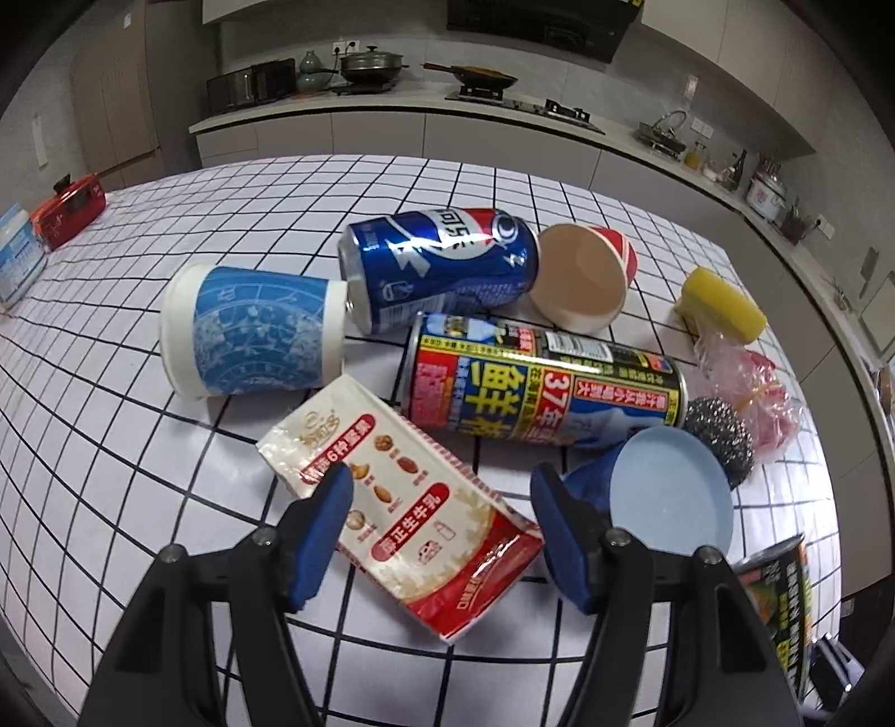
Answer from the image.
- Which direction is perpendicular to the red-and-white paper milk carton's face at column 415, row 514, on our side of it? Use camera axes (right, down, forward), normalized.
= [0.08, -0.54, -0.84]
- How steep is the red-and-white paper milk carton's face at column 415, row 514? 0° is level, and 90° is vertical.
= 6 deg.
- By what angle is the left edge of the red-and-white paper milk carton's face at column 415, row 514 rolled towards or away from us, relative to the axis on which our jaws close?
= Towards us by 2 deg.
